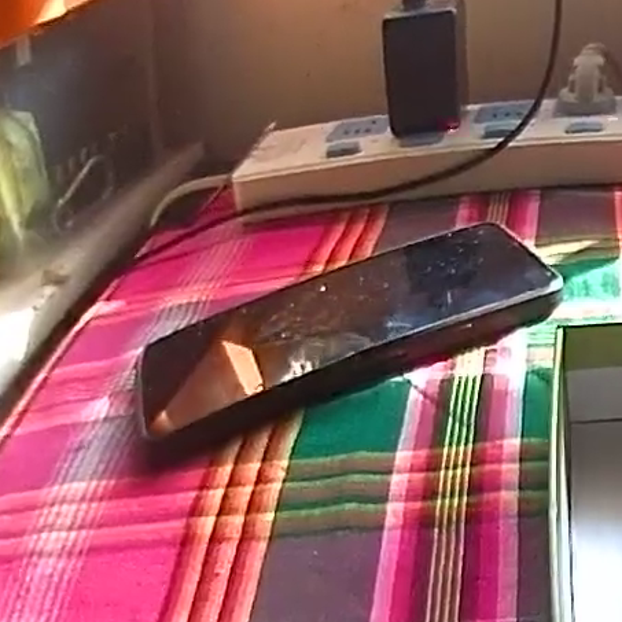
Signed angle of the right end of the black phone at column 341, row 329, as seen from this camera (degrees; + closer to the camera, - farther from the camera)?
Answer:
-8
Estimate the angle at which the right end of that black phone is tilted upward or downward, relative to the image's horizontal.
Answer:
Up by 21 deg
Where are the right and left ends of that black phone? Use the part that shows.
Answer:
column 554, row 257 and column 137, row 417
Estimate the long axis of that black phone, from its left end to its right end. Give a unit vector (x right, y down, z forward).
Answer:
x=0.95, y=-0.31, z=0.10
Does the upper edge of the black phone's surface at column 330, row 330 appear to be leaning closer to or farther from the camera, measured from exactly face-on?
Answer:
Farther
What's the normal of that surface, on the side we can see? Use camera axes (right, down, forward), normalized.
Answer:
x=-0.24, y=-0.85, z=-0.46
